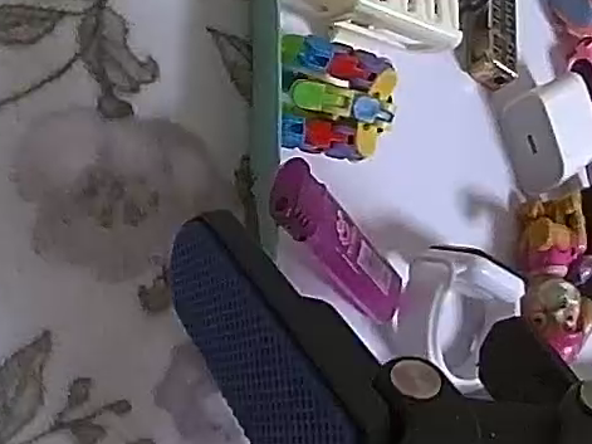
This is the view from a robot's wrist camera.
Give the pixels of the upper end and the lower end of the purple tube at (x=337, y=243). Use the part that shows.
(x=272, y=173) and (x=399, y=314)

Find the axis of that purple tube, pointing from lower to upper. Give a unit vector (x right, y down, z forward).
[-0.51, -0.51, -0.69]

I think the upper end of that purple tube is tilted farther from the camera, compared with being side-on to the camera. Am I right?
no

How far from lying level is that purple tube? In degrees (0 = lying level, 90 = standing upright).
22°

